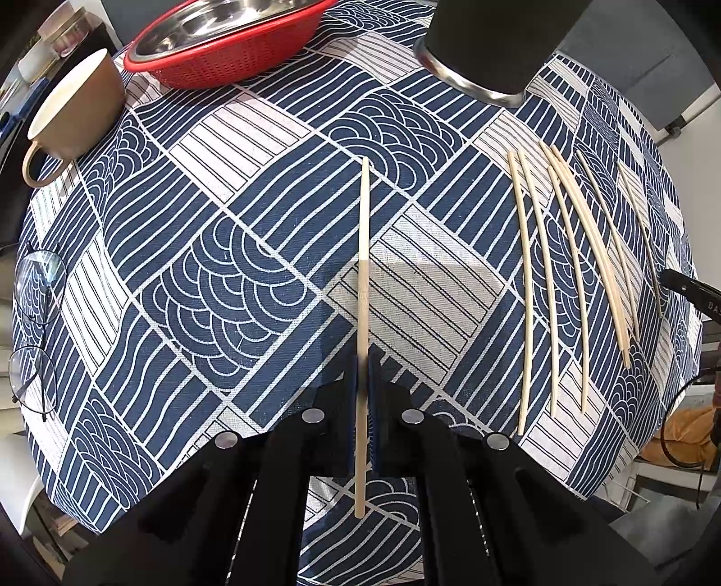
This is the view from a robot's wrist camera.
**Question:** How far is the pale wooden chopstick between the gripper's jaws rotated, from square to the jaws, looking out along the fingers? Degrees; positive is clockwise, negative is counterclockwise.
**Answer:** 1

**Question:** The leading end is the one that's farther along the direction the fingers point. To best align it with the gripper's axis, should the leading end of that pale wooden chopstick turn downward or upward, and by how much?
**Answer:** turn it 61° down

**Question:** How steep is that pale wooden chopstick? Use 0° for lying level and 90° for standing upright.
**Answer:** 4°

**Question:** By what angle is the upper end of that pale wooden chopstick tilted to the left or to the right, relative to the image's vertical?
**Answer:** 1° right

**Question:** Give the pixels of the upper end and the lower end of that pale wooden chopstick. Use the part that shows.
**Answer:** (364, 157) and (359, 518)

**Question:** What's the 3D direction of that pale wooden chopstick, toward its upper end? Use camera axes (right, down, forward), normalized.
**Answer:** (0.01, -0.97, 0.24)

